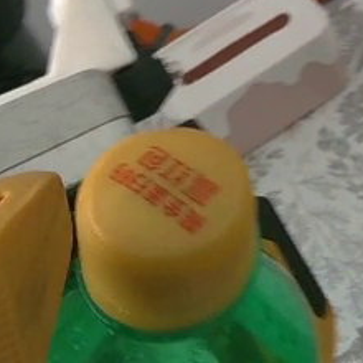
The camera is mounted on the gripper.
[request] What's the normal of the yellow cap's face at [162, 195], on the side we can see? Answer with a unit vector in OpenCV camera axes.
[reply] (-0.02, -0.46, -0.89)
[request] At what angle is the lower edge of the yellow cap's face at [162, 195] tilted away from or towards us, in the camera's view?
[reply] towards us by 26 degrees
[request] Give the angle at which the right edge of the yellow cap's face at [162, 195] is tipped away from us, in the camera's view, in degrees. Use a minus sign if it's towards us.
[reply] -3
